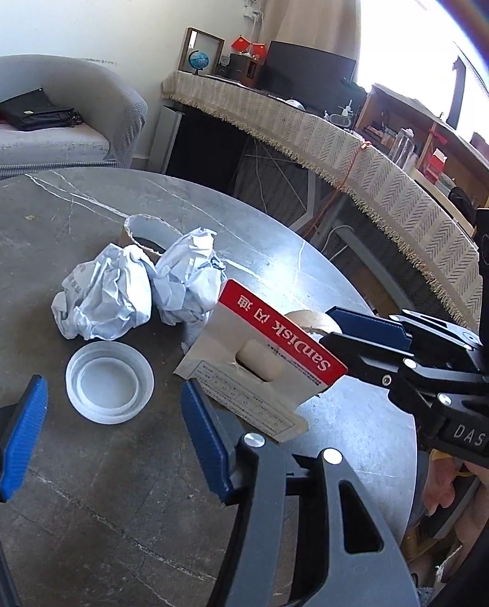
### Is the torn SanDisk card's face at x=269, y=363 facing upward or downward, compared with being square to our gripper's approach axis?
down

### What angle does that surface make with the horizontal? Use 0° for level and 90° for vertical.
78°

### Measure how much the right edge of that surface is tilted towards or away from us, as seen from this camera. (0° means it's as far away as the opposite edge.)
7° towards

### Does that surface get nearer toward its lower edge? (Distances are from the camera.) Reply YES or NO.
NO

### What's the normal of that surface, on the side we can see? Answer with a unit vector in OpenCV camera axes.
x=-0.15, y=0.38, z=-0.91

